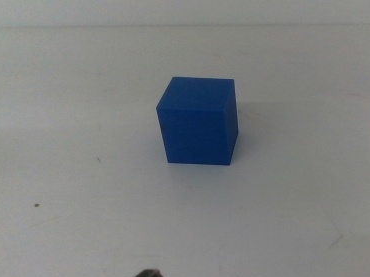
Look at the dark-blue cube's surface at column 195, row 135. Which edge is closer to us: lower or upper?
the upper edge
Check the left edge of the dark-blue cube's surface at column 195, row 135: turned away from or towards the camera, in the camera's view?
away from the camera
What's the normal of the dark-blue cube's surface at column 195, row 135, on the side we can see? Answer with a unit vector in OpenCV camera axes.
(-0.18, 0.61, -0.77)
